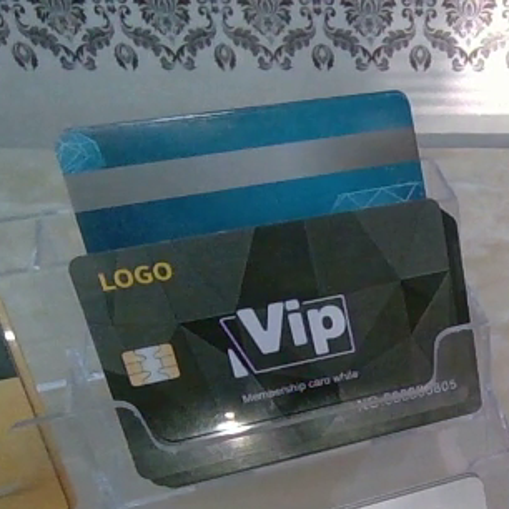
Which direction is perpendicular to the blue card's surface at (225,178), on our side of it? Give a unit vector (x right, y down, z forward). [-0.04, -0.15, -0.99]
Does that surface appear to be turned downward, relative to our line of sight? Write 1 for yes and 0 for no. 0
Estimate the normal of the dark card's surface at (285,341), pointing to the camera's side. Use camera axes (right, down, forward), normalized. [-0.02, 0.02, -1.00]
